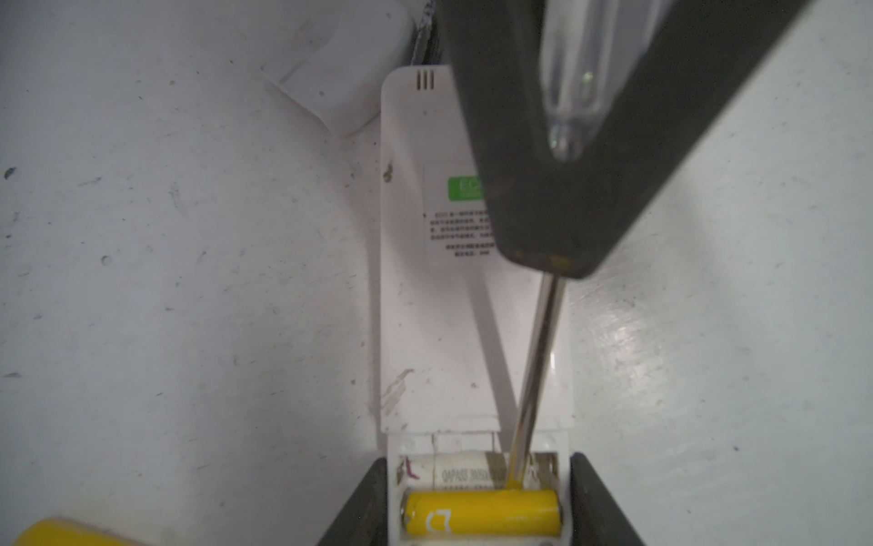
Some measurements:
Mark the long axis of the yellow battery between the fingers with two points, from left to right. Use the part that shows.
(x=401, y=512) and (x=560, y=511)

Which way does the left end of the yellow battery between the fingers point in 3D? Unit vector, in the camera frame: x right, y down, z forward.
(-1.00, 0.02, 0.10)

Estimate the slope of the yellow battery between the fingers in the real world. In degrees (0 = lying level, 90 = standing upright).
1 deg.

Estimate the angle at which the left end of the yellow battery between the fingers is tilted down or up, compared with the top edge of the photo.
0 deg.

